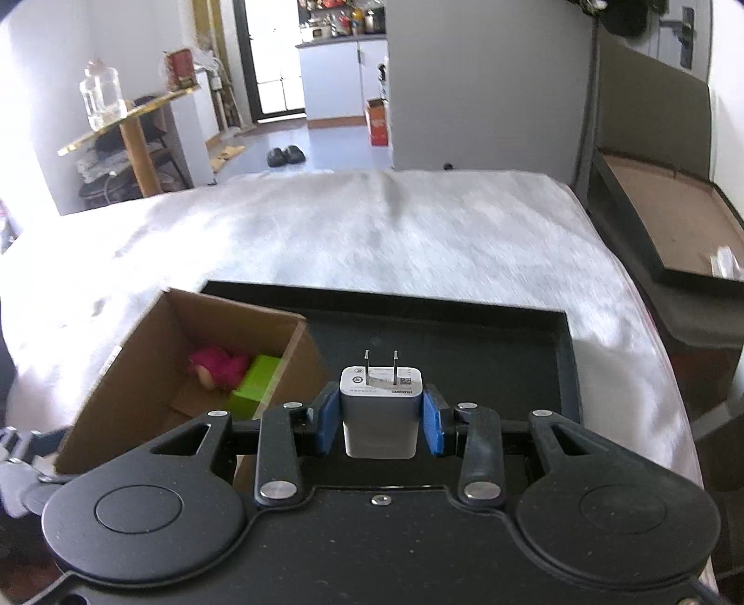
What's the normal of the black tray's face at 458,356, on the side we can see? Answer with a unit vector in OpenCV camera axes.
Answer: x=-0.09, y=-0.69, z=-0.72
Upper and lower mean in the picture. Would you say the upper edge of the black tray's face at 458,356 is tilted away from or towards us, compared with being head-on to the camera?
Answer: Away.
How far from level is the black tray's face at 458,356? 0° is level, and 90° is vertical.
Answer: 4 degrees.
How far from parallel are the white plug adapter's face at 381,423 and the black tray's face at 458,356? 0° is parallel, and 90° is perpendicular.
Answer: 64 degrees.
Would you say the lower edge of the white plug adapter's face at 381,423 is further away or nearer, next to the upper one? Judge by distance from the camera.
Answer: Further away.
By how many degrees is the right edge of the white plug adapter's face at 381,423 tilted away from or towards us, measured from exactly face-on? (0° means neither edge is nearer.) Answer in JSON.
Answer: {"direction": "towards", "degrees": 1}
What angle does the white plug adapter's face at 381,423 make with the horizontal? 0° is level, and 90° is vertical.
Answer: 68 degrees.
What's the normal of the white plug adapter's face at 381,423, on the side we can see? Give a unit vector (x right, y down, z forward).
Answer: x=-0.05, y=0.34, z=-0.94
